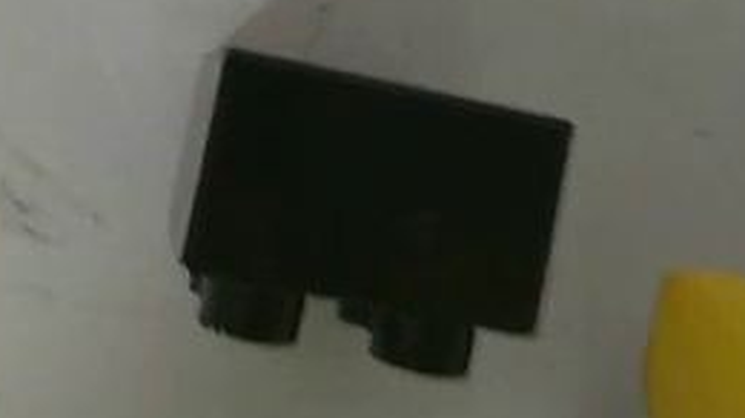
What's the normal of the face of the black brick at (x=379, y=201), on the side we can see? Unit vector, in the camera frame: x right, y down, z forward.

[0.11, 0.22, -0.97]

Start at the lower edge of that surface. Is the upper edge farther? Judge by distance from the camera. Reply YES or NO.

NO

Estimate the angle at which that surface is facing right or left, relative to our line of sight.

Right by 7 degrees

